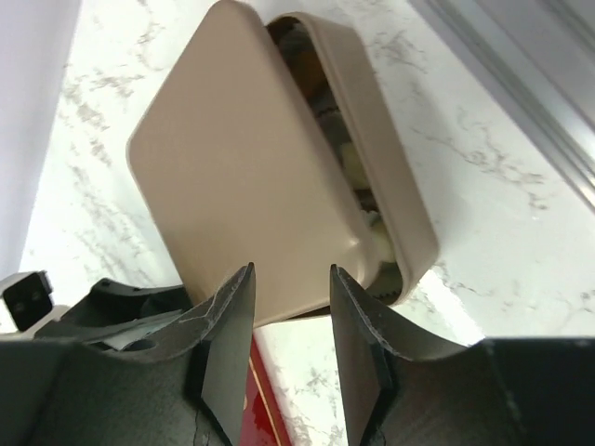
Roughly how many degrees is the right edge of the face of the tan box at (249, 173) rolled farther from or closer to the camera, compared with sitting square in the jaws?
Closer to the camera by 38°
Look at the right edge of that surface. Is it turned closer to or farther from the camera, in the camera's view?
Closer to the camera
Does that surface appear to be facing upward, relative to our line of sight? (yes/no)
No
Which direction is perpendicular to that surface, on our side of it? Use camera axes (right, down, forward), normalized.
x=-0.60, y=0.28, z=-0.75
